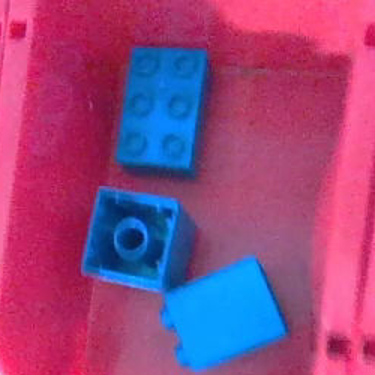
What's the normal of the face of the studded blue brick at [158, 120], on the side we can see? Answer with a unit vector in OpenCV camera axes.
(-0.14, -0.24, -0.96)
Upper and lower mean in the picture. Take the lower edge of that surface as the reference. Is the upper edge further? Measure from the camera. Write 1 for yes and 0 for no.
1
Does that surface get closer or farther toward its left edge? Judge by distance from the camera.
farther
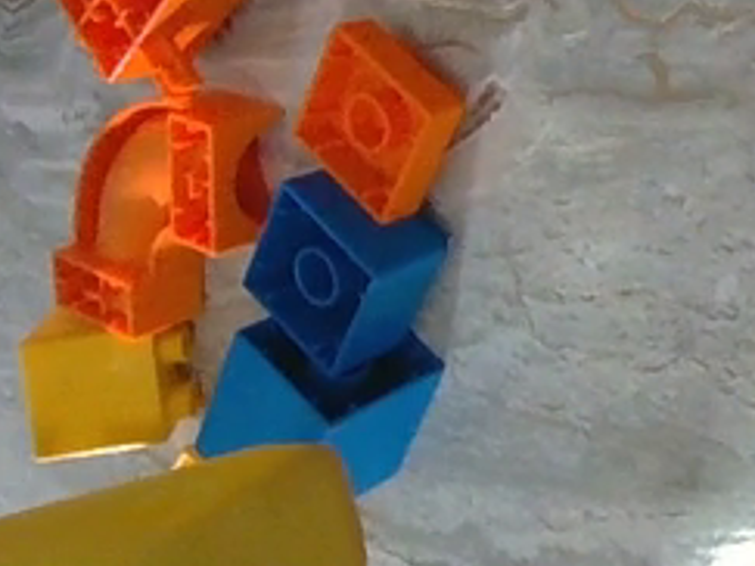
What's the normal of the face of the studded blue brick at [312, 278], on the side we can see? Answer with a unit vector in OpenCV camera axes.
(-0.67, 0.31, -0.67)
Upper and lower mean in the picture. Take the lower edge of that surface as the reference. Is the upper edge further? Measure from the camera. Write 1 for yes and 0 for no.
0
